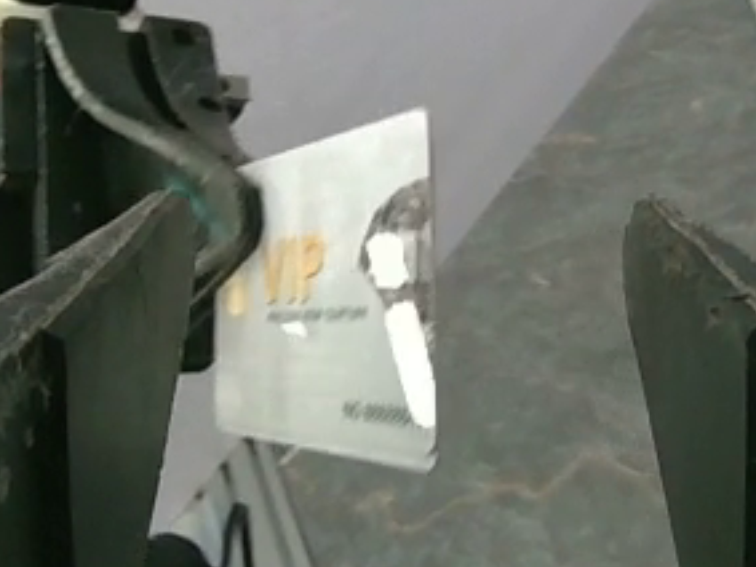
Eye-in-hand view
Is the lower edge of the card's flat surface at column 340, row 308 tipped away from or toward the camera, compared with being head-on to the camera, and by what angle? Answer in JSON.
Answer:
{"direction": "none", "degrees": 0}
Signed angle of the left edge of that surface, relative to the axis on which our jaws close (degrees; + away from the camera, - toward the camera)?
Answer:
57
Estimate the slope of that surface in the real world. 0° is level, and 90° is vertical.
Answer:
33°
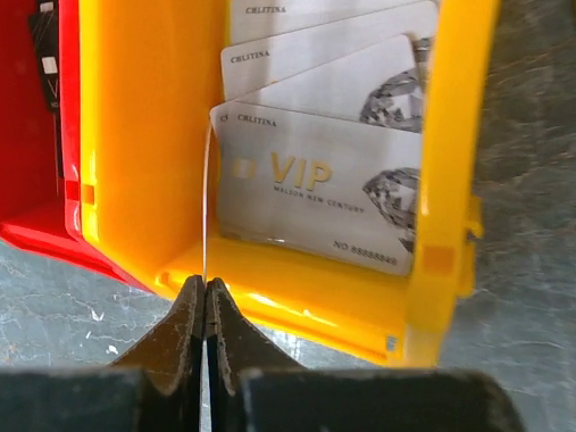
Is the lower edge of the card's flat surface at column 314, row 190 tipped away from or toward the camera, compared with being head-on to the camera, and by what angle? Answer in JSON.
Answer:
{"direction": "away", "degrees": 3}
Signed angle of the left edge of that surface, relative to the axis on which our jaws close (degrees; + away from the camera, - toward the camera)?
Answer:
34
